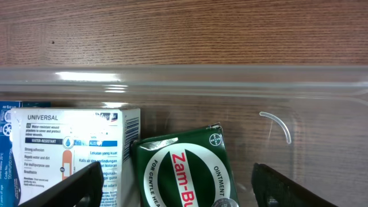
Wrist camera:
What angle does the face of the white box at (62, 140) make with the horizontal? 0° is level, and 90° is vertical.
3°
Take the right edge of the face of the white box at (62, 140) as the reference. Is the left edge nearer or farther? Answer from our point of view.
farther
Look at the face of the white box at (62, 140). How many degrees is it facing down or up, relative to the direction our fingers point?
up by 28°
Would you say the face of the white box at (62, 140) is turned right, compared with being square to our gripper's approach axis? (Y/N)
N
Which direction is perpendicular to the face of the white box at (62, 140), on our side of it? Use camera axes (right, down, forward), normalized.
(-0.14, -0.06, -0.99)
